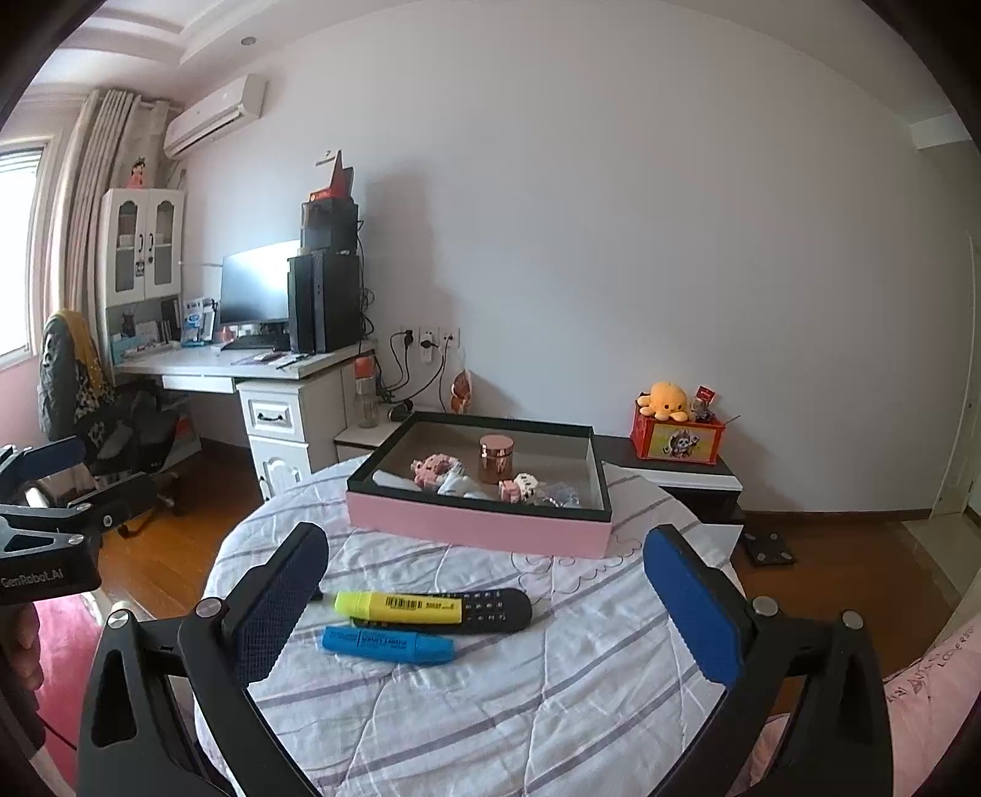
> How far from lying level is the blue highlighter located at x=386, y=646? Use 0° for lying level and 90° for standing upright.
0°
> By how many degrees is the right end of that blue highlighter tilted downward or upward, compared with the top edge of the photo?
downward by 7°
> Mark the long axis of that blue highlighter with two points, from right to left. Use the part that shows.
x=455, y=652 and x=318, y=635
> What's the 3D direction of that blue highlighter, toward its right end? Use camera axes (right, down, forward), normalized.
x=1.00, y=0.04, z=0.02
